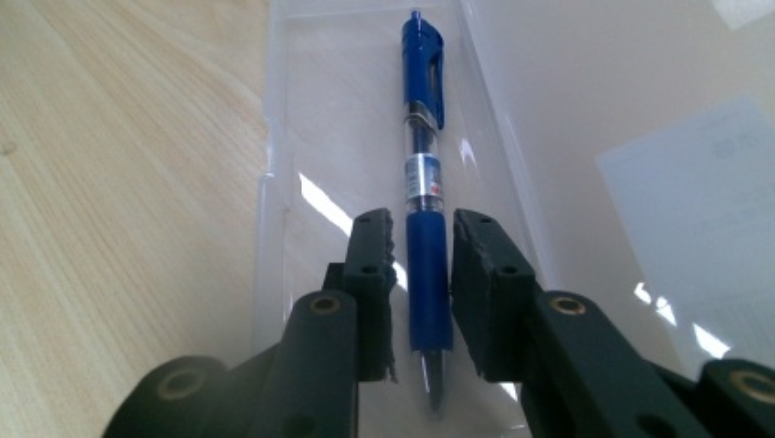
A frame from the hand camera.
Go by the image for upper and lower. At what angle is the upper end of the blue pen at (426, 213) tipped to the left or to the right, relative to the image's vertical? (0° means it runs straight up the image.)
2 deg left
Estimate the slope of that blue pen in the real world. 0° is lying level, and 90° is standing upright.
0 deg
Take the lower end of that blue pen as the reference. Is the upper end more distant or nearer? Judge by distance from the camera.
more distant
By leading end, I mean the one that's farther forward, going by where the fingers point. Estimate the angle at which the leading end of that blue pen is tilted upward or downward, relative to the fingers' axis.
45 deg up
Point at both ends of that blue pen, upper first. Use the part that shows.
(420, 11) and (432, 415)
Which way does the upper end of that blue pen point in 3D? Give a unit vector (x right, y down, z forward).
(0.02, -0.89, 0.45)
